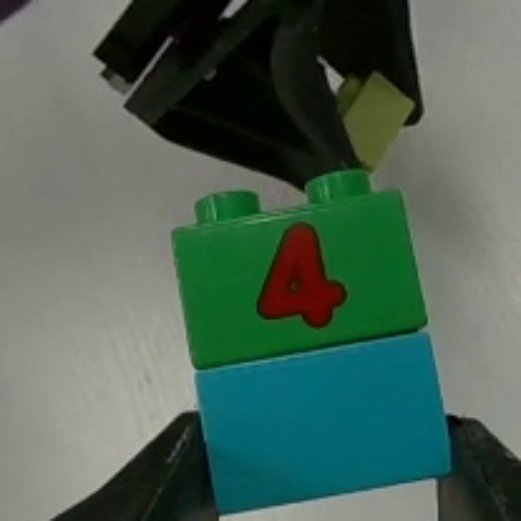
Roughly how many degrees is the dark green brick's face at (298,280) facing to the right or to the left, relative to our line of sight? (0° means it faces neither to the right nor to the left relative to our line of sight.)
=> 1° to the left
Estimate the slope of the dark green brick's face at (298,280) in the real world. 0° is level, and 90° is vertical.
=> 18°
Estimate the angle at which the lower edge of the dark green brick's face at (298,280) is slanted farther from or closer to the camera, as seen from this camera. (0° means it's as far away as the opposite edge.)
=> 8° closer to the camera
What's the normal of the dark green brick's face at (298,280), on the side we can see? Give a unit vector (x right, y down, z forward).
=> [-0.06, -0.16, -0.99]
